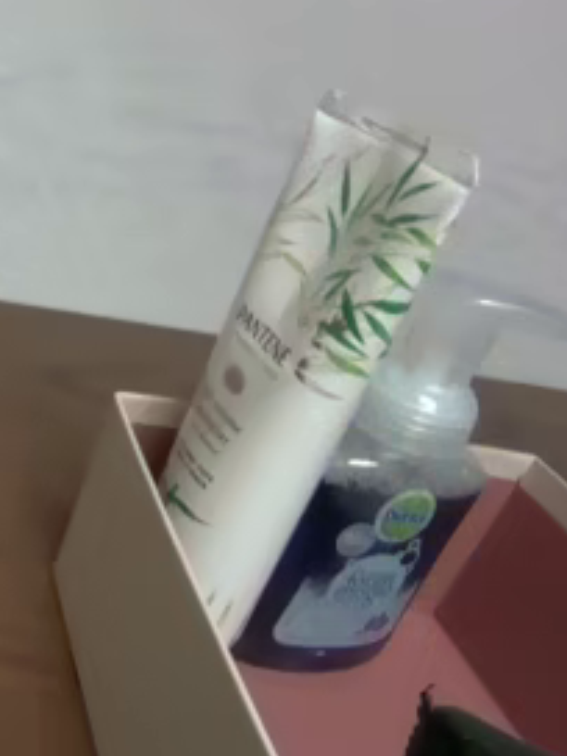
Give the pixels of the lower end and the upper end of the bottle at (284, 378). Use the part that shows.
(178, 617) and (402, 113)
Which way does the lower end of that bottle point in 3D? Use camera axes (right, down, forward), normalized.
(-0.37, 0.89, 0.28)
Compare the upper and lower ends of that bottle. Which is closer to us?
Upper
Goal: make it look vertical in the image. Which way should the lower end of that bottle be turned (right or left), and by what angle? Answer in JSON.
{"turn": "right", "degrees": 24}
